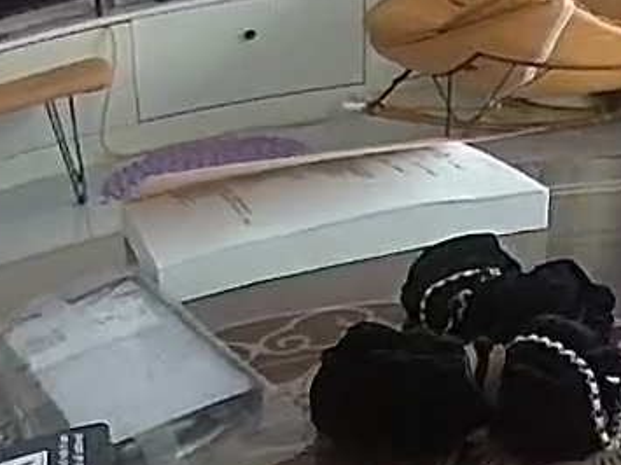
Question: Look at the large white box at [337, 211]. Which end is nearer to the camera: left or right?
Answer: left

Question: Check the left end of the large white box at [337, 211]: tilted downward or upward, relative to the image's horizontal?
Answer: down

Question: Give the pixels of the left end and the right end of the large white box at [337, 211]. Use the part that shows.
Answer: [130, 258] and [547, 181]

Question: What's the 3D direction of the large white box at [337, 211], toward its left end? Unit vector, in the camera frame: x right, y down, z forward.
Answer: x=-0.96, y=0.17, z=-0.24

